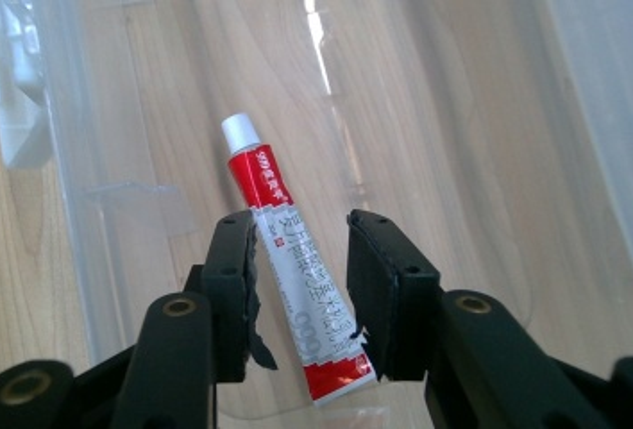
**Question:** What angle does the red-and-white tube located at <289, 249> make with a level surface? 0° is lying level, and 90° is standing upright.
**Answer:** 5 degrees

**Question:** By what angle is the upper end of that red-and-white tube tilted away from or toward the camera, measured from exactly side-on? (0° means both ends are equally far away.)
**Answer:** 4 degrees away

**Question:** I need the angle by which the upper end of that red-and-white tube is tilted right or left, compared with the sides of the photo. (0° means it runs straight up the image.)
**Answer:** 21 degrees left

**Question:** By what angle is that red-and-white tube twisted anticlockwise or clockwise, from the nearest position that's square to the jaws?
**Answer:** 24 degrees anticlockwise

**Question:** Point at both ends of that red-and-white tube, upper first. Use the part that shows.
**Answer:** <236, 114> and <346, 394>

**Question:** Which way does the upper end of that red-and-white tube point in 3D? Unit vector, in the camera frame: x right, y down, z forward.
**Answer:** (-0.37, -0.92, 0.12)

